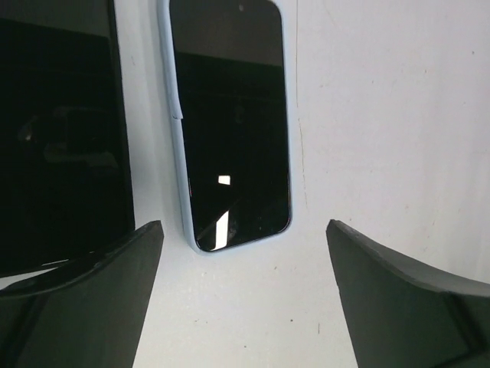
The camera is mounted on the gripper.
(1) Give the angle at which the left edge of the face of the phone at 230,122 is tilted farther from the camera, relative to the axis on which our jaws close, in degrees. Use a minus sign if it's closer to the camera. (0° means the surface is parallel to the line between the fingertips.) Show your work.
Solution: Normal (right, down, forward): x=0.50, y=0.15, z=-0.85
Line between the fingertips: x=1.00, y=-0.01, z=-0.01
Result: -31
